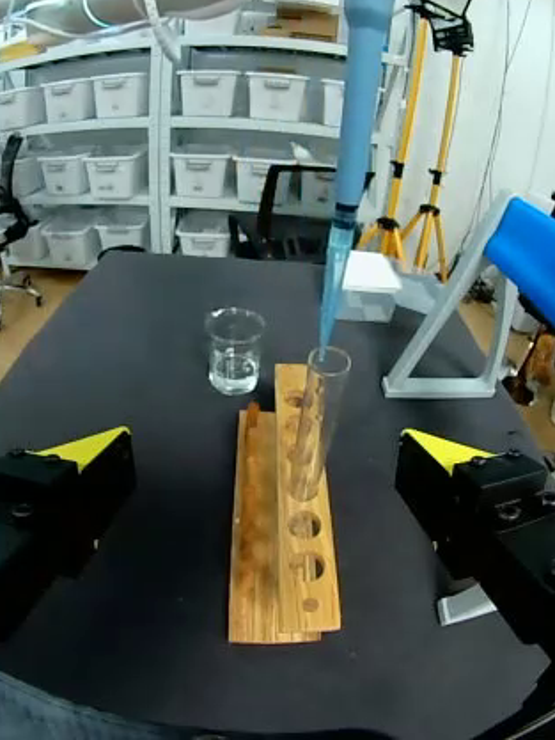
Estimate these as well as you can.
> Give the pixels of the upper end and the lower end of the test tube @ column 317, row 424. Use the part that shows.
column 334, row 347 and column 298, row 500
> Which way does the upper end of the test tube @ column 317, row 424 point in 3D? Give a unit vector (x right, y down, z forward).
x=0.06, y=-0.72, z=-0.69
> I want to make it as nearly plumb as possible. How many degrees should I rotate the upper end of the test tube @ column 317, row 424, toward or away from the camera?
Turn it 2° away from the camera
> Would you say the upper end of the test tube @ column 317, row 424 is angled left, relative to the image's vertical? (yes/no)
No
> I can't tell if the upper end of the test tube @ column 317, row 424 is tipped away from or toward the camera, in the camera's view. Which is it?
Toward
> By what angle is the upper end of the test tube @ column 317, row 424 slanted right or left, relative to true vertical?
1° left
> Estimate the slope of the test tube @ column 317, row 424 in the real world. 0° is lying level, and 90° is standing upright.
88°
